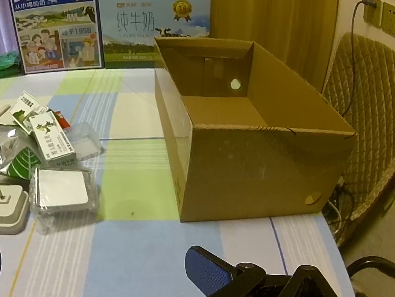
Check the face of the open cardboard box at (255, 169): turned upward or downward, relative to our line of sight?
down
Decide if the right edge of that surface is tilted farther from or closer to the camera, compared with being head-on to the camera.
farther
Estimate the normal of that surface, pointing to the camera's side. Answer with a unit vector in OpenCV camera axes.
(0.20, 0.58, -0.79)
